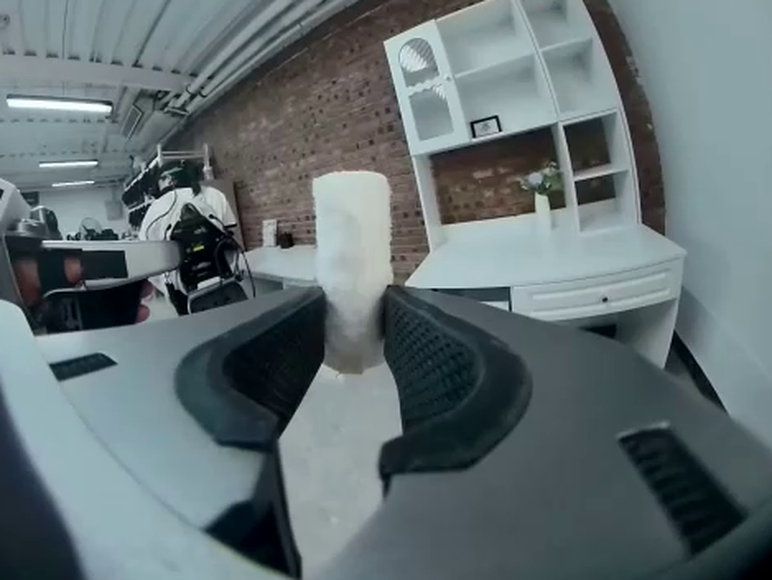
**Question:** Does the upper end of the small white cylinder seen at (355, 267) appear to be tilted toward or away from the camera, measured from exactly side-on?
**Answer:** toward

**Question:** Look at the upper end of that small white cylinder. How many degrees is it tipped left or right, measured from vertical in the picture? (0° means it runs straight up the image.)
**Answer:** 0 deg

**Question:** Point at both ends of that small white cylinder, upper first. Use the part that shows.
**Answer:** (355, 170) and (355, 373)

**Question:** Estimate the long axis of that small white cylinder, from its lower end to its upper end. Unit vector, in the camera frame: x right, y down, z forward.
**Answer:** [0.01, -0.93, -0.37]

